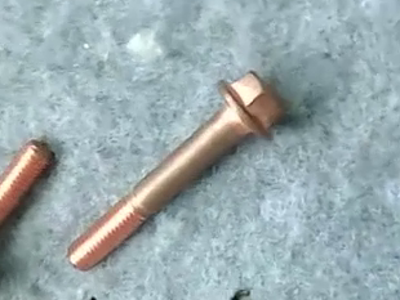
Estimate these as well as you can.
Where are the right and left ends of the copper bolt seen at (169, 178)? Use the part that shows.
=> (272, 87) and (72, 264)
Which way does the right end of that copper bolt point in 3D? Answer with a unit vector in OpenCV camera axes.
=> x=0.73, y=-0.65, z=-0.20
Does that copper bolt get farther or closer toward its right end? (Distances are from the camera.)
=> closer
